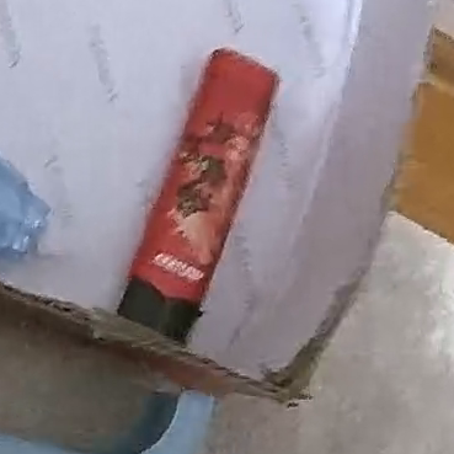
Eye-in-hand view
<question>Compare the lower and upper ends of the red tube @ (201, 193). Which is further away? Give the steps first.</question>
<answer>Ends: upper (245, 54); lower (151, 331)
Axis, lower to upper (right, down, forward): x=0.33, y=-0.91, z=0.26
Result: the upper end</answer>
